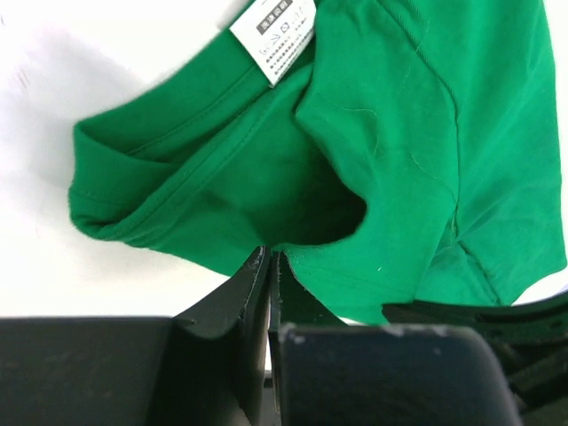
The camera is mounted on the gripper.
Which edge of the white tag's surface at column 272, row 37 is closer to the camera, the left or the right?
the left edge
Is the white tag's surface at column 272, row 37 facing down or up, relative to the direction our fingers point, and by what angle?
14° up
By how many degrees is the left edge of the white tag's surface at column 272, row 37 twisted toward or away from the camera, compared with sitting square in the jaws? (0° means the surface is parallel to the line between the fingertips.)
32° toward the camera
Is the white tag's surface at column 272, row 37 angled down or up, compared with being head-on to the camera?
down
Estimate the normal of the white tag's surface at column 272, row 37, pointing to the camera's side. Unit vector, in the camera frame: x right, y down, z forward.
x=0.52, y=0.50, z=-0.69
